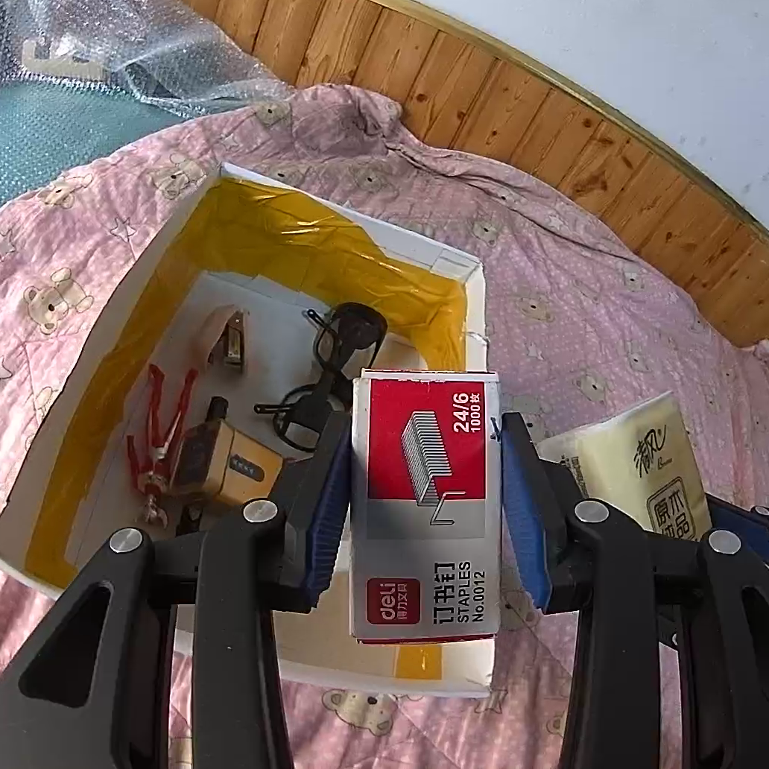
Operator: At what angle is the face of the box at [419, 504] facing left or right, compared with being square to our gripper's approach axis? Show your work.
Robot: Normal (right, down, forward): (0.01, -0.18, -0.98)
Fingers: (0.07, -0.43, 0.90)
Result: 6 degrees right
